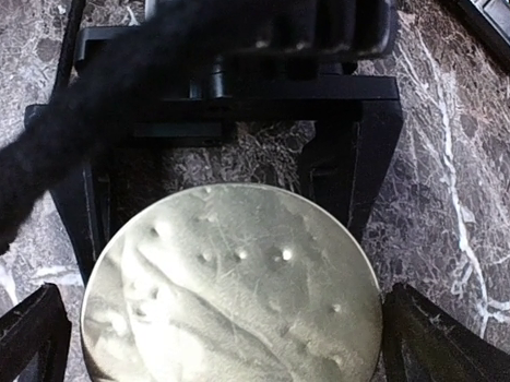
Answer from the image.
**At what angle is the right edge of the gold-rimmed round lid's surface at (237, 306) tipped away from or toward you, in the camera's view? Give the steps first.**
Normal (right, down, forward): x=0.12, y=-0.28, z=-0.95
Result: 4° away from me

